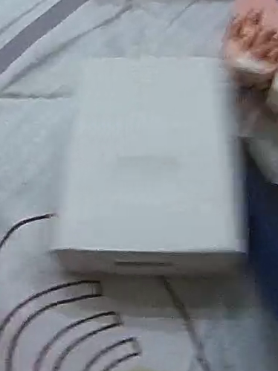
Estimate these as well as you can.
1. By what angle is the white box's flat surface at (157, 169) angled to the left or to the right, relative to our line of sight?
Right by 2°
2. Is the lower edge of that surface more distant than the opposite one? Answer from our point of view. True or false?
False
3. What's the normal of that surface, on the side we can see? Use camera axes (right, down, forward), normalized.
x=0.00, y=-0.41, z=-0.91
